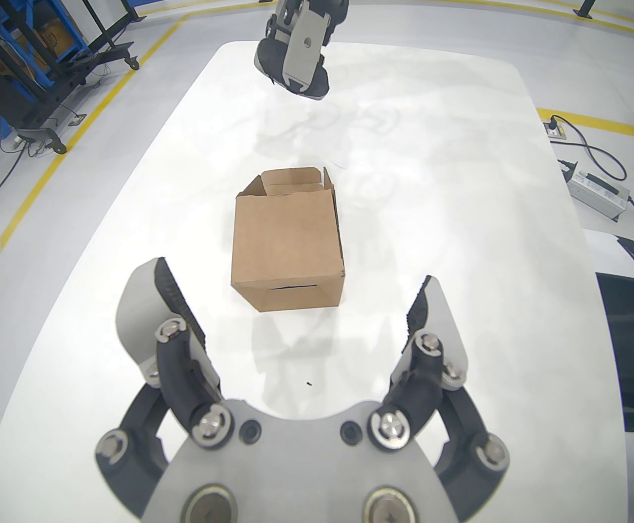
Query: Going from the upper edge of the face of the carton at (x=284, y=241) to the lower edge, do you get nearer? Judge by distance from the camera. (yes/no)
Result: yes
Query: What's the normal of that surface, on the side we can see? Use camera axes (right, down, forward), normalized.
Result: (-0.02, -0.44, -0.90)
